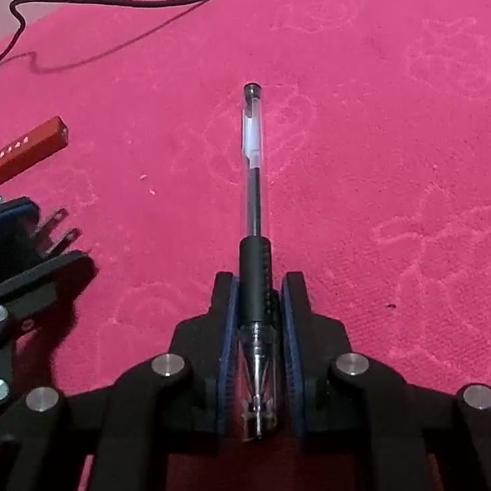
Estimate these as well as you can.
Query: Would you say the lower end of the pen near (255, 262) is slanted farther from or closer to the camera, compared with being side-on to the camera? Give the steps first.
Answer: Ends: lower (261, 440); upper (250, 83)
Axis, upper to lower (right, down, forward): x=0.01, y=0.84, z=-0.55
Result: Closer
